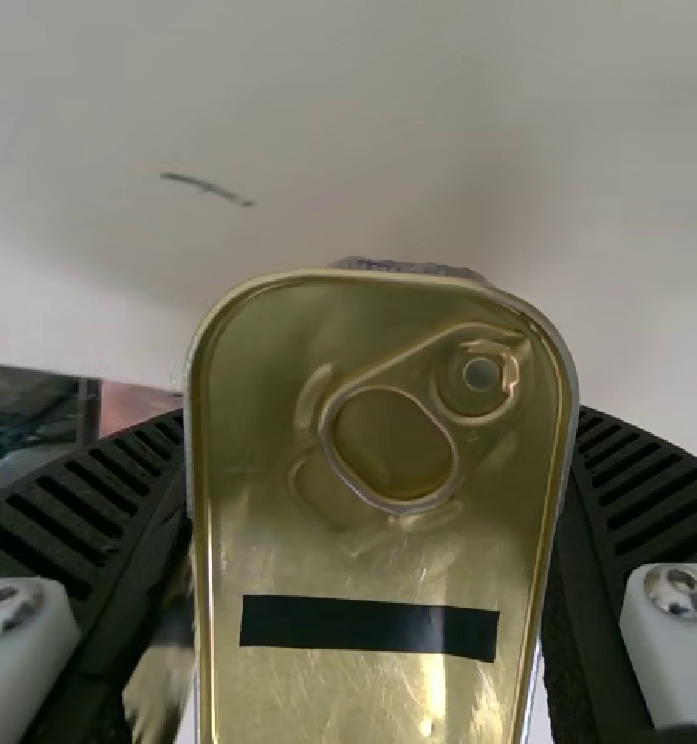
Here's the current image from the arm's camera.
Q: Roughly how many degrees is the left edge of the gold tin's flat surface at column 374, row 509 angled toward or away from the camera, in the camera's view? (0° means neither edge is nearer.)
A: away by 3 degrees
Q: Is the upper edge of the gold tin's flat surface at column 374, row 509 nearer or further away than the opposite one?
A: nearer
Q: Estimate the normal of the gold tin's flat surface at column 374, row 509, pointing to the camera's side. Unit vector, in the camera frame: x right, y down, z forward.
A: [-0.09, 0.17, -0.98]
